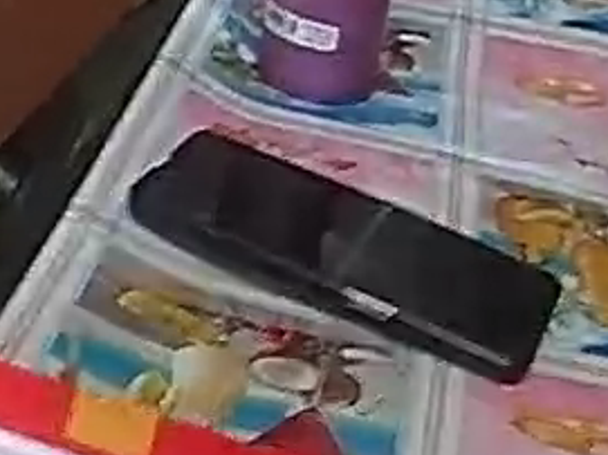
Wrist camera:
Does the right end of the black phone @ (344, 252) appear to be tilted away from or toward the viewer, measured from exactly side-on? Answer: toward the viewer
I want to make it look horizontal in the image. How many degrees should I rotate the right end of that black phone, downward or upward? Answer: turn it upward by 23°
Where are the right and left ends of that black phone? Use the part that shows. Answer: (543, 339) and (142, 167)
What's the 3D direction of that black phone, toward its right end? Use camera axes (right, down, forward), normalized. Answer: (0.91, 0.37, -0.19)
